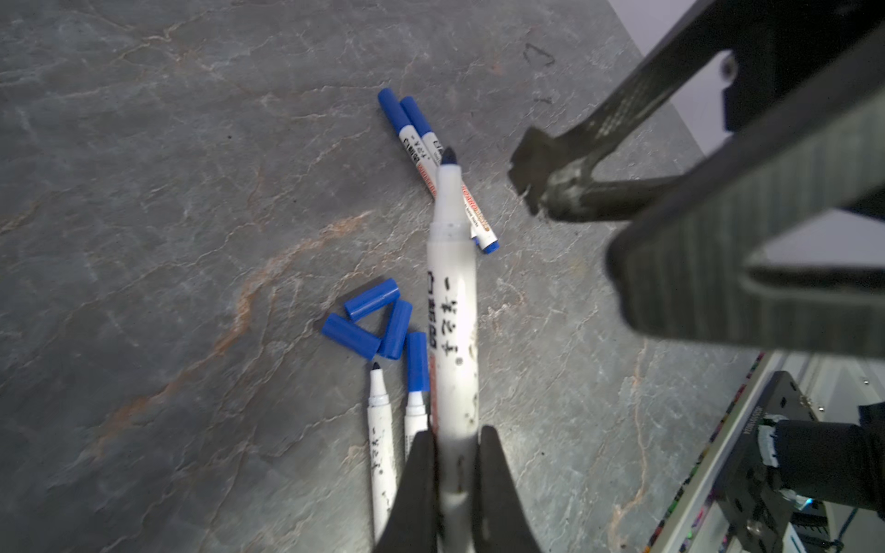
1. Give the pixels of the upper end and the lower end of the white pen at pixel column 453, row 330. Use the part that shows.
column 447, row 148 and column 460, row 552
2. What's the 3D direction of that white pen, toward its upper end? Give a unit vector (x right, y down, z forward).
(-0.03, -1.00, -0.02)
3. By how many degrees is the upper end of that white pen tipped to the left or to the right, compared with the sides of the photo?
2 degrees left
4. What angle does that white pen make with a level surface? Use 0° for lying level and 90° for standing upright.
17 degrees
